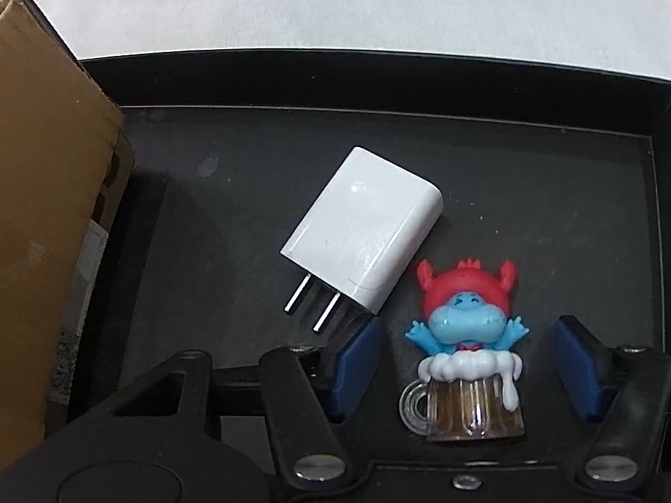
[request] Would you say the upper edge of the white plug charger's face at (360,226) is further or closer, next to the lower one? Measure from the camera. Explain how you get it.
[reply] Normal (right, down, forward): (-0.26, -0.34, -0.90)
Result: Further.
